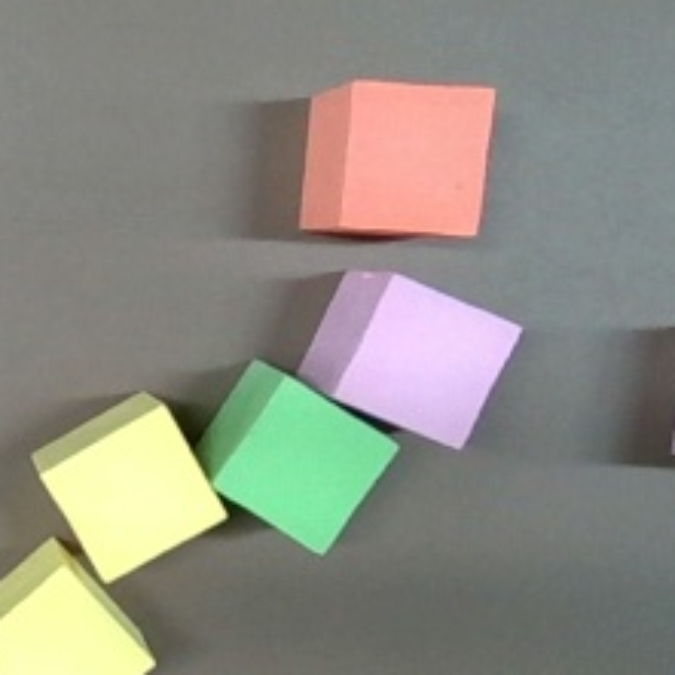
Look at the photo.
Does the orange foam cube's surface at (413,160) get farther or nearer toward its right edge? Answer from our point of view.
Farther
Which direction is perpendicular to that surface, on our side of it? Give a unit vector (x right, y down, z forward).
(0.30, 0.07, -0.95)
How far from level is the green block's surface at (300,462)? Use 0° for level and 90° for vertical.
1 degree
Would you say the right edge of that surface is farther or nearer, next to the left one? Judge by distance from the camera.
Farther
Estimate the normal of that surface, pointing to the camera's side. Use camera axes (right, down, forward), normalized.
(0.30, 0.05, -0.95)
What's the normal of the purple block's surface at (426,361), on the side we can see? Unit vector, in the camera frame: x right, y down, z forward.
(0.30, 0.06, -0.95)
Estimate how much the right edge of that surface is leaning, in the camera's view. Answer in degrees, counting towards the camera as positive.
-21
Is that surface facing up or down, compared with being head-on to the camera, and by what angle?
5 degrees down
